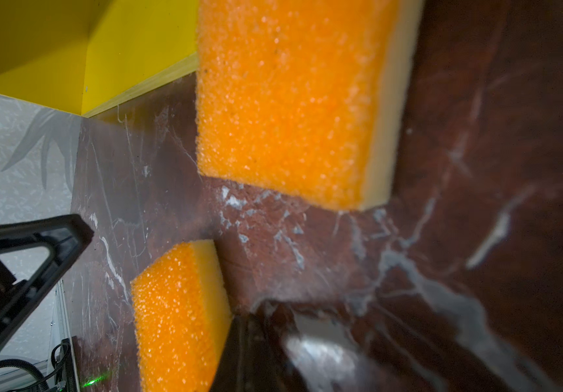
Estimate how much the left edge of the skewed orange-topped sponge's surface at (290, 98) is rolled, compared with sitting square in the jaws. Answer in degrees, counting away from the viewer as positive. 47
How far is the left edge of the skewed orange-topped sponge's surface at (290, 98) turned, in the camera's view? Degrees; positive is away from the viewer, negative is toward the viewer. 35
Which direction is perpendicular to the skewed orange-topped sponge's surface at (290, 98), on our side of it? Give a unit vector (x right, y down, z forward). x=-0.59, y=0.12, z=-0.80
